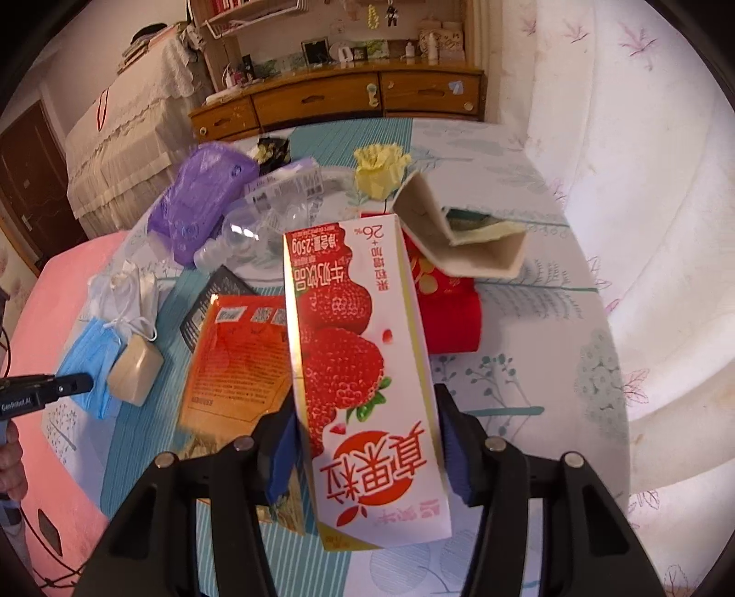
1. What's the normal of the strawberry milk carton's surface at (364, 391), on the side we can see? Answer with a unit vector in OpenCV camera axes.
x=-0.07, y=-0.31, z=-0.95
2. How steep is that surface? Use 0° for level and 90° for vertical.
19°
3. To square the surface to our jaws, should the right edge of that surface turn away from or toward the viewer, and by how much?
turn it away from the viewer by 4°
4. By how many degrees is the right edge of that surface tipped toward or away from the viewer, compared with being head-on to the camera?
toward the viewer by 4°
